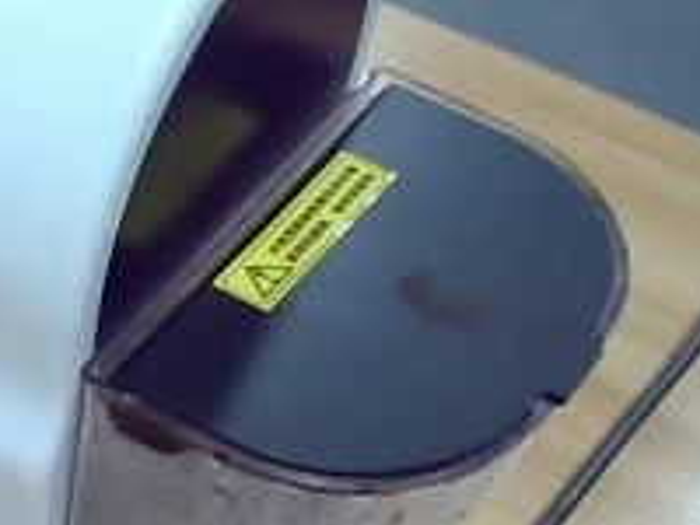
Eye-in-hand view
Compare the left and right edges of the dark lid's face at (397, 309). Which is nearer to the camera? left
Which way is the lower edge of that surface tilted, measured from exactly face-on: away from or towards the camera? towards
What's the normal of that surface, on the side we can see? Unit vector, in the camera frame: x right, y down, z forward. (0.22, -0.75, -0.62)
